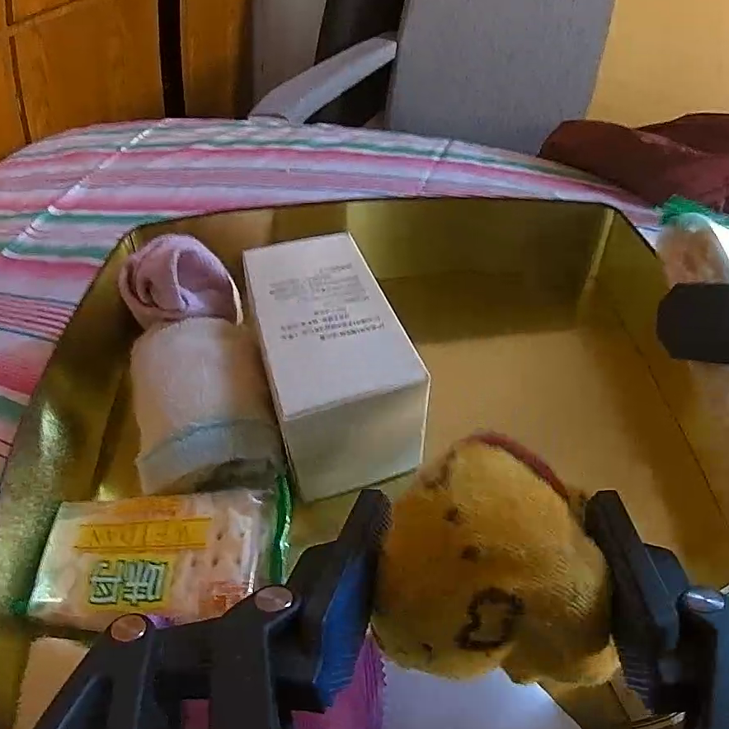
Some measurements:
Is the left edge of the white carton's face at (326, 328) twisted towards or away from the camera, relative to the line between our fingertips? towards
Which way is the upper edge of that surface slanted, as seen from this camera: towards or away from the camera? away
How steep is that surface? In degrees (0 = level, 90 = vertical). 3 deg
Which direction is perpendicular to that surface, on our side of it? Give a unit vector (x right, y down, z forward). x=0.01, y=-0.70, z=-0.72
